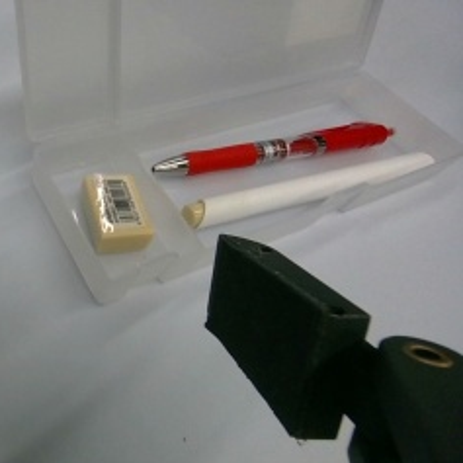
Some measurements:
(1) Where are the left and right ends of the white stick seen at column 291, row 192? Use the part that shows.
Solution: column 183, row 218 and column 432, row 158
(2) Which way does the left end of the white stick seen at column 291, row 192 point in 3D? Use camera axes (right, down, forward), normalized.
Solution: (-0.78, 0.21, -0.59)
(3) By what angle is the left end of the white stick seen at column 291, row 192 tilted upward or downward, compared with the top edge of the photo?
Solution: Downward by 13°
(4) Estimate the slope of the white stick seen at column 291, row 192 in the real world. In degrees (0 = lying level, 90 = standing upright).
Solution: 1°
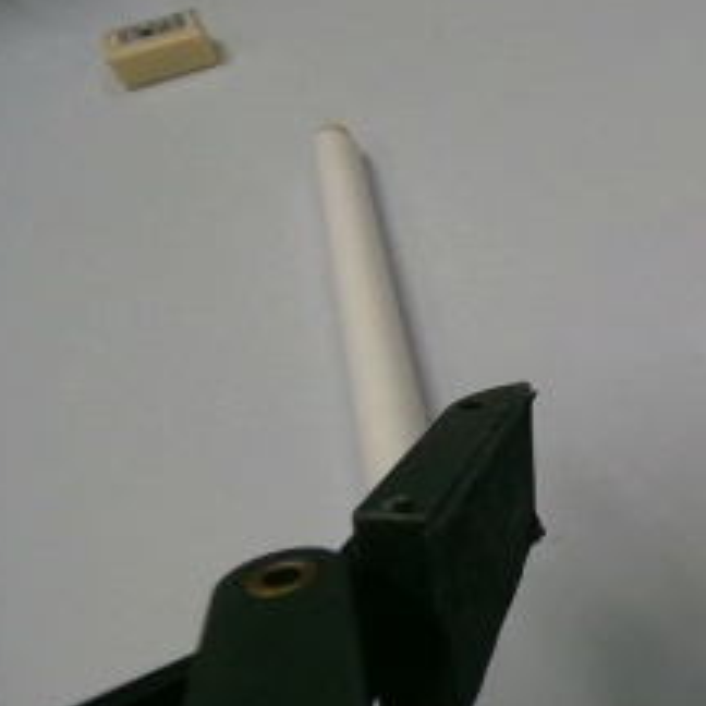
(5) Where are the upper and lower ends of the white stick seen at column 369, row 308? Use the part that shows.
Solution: column 332, row 125 and column 404, row 478
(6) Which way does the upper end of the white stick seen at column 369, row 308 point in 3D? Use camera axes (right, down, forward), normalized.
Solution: (-0.11, -0.69, 0.71)
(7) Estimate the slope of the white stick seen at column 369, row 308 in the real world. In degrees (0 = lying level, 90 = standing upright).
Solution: 2°
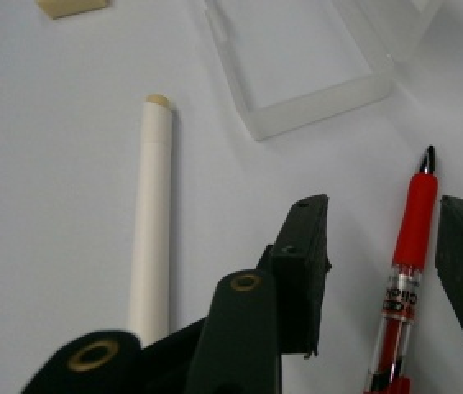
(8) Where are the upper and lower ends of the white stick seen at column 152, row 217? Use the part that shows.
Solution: column 158, row 95 and column 147, row 345
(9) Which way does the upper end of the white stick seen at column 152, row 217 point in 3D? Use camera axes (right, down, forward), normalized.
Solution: (-0.05, -0.89, 0.46)
